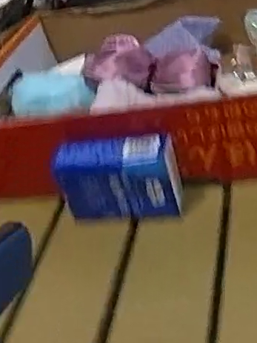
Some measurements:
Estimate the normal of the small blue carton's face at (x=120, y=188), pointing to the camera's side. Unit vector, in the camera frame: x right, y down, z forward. (-0.12, 0.67, -0.73)
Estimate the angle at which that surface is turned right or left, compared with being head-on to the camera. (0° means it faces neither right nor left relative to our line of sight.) Left by 11 degrees.
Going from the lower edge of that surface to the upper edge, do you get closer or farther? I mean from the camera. Closer.
